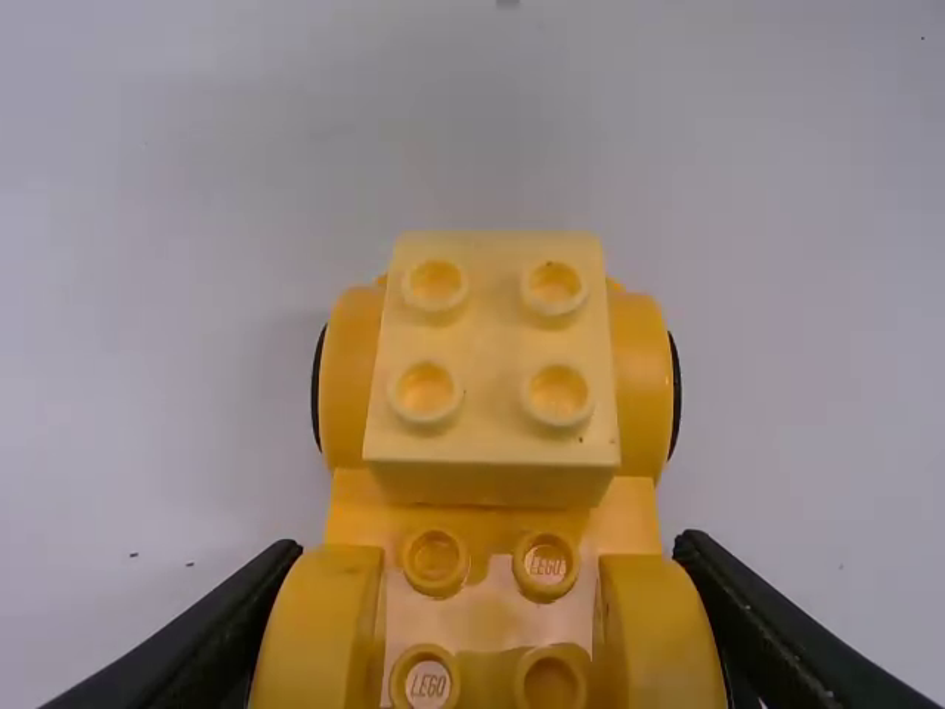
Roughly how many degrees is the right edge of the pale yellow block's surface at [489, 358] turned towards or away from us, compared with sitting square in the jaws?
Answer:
1° towards us
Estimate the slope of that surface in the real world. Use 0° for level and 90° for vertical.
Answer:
7°
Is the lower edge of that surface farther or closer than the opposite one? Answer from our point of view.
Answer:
Closer
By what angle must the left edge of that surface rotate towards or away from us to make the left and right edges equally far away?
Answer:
Turn it 1° towards us
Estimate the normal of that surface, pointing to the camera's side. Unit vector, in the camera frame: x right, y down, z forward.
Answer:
x=-0.04, y=-0.41, z=-0.91
